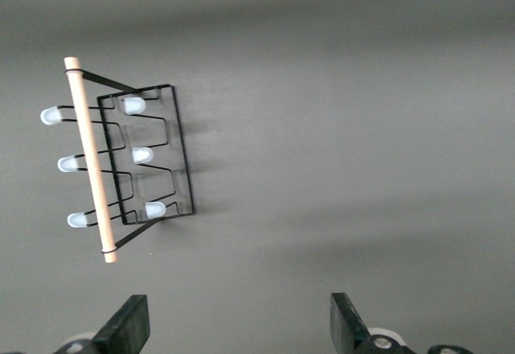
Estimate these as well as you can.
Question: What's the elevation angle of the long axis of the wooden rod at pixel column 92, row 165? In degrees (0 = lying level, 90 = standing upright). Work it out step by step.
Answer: Ends: upper column 71, row 57; lower column 112, row 262
Axis, lower to upper (right, down, forward): x=-0.10, y=-0.99, z=-0.14
Up: x=-0.04, y=0.08, z=-1.00
Result: 3°

